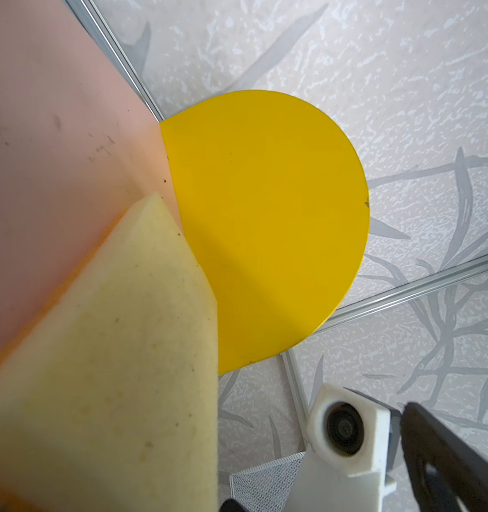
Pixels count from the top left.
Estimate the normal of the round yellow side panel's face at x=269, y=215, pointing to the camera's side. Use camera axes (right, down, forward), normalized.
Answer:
[-0.28, -0.24, -0.93]
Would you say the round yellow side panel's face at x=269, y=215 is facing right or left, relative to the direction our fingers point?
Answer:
left
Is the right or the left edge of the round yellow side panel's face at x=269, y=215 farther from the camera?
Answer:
left
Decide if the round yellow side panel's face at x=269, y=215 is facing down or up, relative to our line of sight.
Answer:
up
